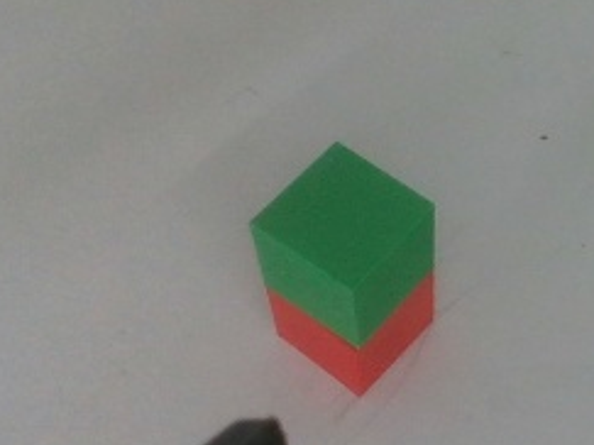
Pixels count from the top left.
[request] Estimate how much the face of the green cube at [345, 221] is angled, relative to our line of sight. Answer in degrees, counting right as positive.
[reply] -3
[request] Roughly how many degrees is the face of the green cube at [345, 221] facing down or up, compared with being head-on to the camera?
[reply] 26 degrees up.
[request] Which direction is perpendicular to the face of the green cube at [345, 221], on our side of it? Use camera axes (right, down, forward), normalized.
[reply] (-0.08, -0.44, -0.90)
